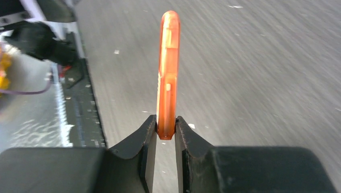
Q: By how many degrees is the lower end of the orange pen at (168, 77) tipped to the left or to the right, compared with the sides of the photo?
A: left by 2°
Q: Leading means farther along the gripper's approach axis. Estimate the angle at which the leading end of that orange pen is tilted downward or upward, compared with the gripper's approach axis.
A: up by 53°
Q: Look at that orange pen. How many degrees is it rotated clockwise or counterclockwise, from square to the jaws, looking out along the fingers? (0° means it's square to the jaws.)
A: CW by 3°
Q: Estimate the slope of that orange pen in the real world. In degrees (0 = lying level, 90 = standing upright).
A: 25°
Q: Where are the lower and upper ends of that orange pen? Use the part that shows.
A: (166, 139) and (171, 10)
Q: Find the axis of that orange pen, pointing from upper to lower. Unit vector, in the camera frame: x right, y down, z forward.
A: (-0.04, 0.98, 0.21)
